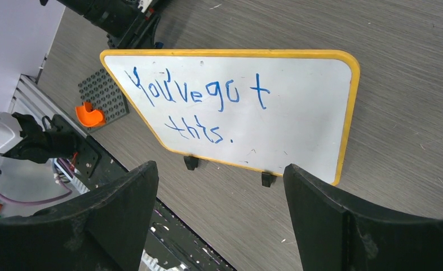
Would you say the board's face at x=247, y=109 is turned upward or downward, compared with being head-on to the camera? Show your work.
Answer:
Normal (right, down, forward): (-0.39, 0.77, -0.51)
Result: downward
